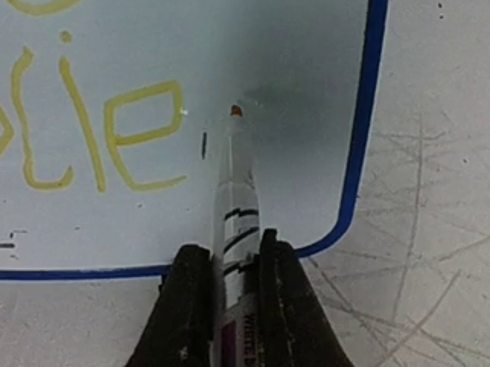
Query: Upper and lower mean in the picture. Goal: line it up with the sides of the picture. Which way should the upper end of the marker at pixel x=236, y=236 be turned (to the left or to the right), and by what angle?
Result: Turn it 1 degree to the left
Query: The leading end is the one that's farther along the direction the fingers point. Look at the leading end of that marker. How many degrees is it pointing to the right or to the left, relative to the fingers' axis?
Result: 1 degree to the right
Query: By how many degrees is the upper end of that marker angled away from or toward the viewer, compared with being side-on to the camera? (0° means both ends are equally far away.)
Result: 56 degrees away from the viewer
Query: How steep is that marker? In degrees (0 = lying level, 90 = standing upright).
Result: 43 degrees
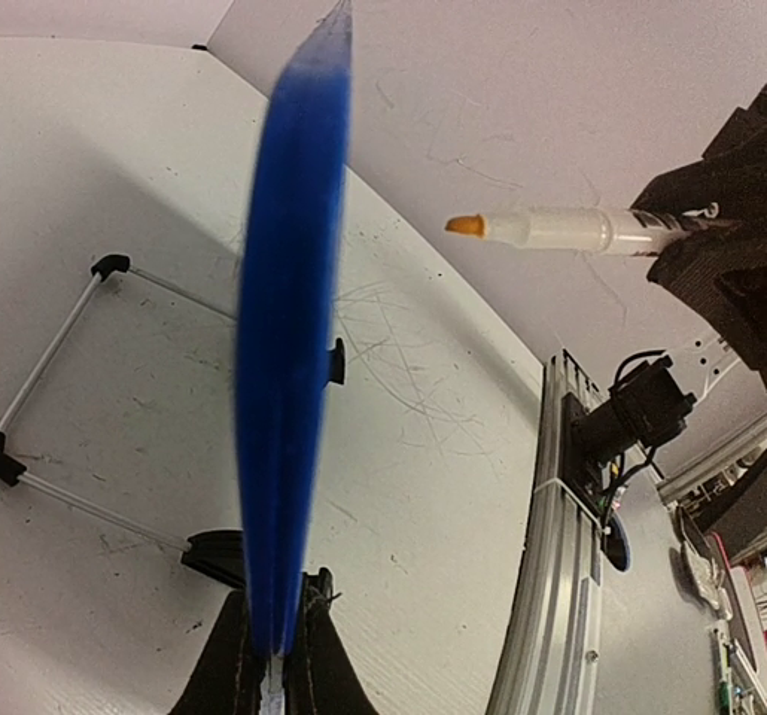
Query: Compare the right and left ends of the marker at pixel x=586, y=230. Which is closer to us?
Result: The left end
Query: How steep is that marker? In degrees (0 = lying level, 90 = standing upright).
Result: 34 degrees
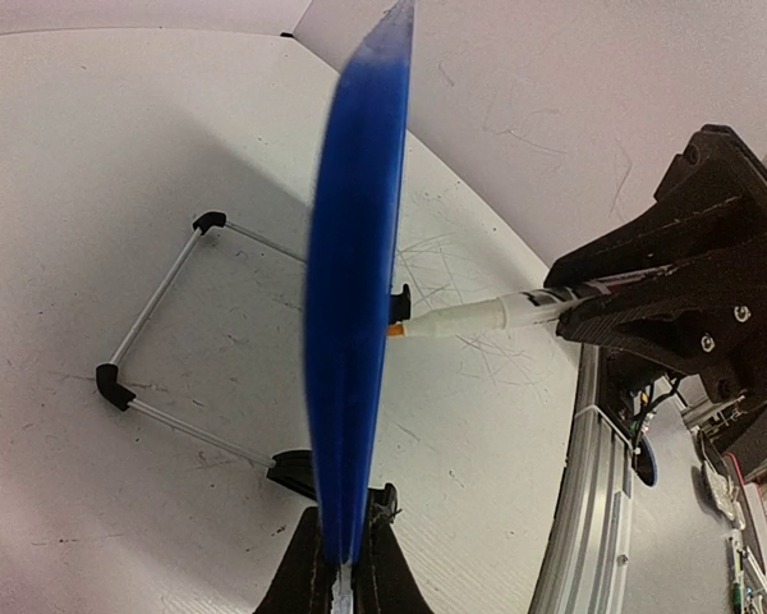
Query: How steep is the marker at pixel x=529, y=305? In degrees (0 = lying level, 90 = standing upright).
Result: 43 degrees
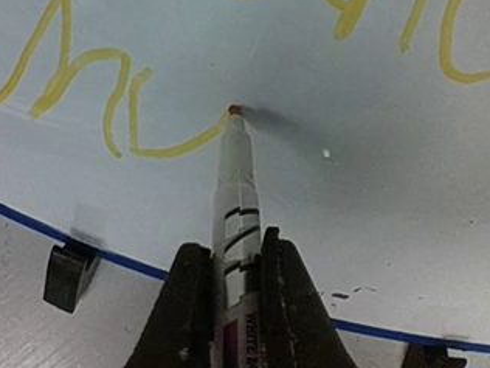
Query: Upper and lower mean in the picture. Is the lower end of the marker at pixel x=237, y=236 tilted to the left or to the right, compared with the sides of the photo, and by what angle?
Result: 0 degrees
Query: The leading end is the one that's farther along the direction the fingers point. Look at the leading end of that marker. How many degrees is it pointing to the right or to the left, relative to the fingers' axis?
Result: 0 degrees
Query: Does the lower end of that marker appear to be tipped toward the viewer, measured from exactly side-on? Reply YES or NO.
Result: YES
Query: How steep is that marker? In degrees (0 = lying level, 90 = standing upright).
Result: 38 degrees
